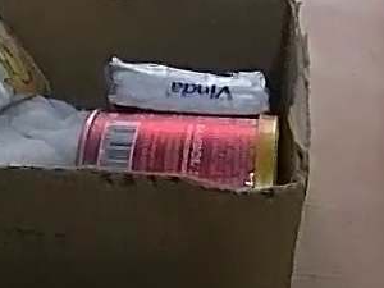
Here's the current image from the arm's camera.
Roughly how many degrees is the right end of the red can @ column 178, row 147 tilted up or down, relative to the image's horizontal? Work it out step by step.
Ends: right column 277, row 157; left column 79, row 138
Result: Down by 6°.

